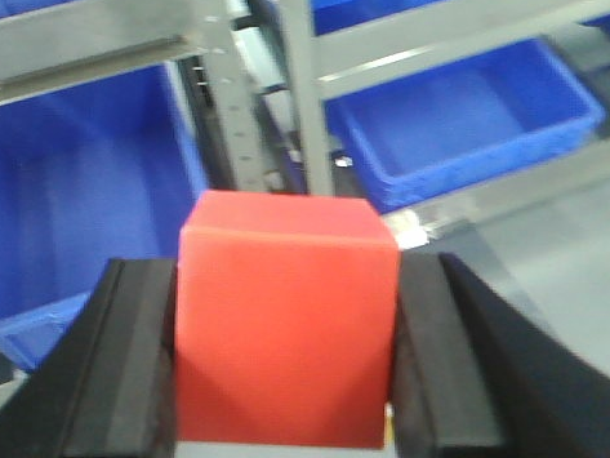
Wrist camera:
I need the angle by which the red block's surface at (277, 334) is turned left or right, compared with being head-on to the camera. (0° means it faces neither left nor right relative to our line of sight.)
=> 3 deg right
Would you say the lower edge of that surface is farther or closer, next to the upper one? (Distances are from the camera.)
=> farther
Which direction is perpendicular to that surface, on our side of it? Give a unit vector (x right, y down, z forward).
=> (0.08, 0.34, -0.94)
